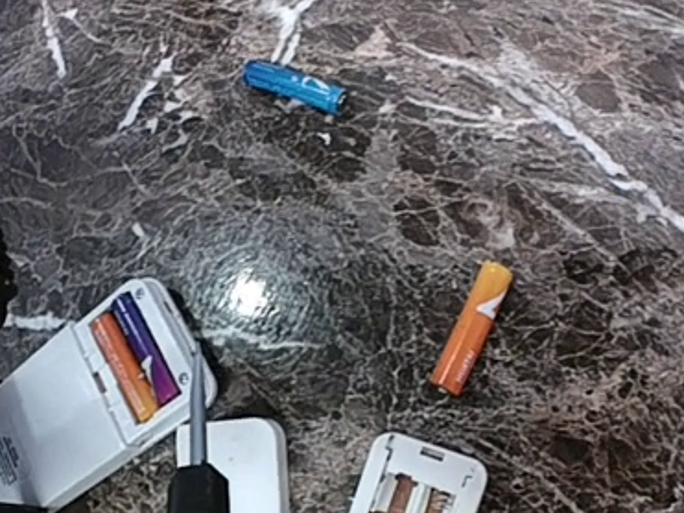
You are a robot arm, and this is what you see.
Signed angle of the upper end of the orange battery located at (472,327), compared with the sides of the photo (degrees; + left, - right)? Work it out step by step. Ends: upper (501,265); lower (442,389)
Result: -26
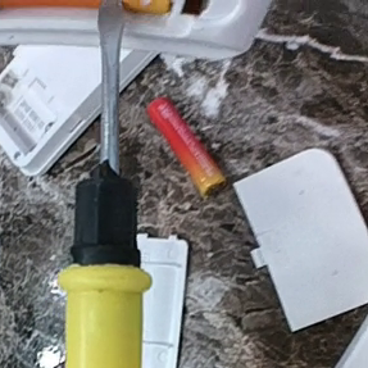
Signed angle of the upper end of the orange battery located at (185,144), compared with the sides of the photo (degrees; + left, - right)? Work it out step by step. Ends: upper (153,101); lower (215,189)
Result: 35
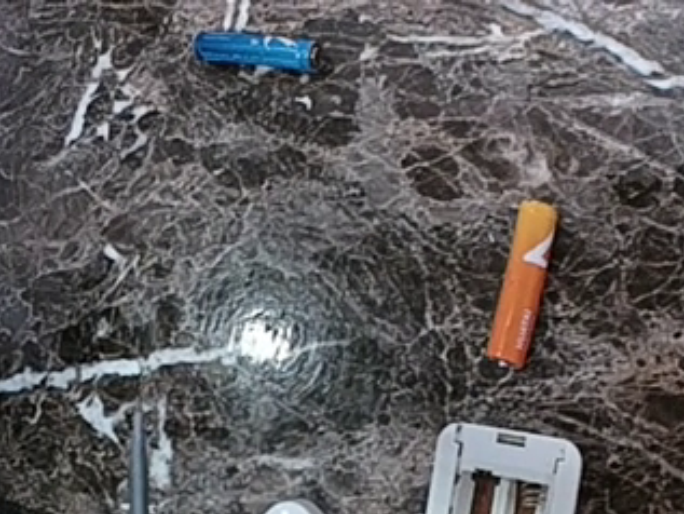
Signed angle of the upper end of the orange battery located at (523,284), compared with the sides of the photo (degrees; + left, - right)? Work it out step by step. Ends: upper (539,202); lower (504,365)
Result: -12
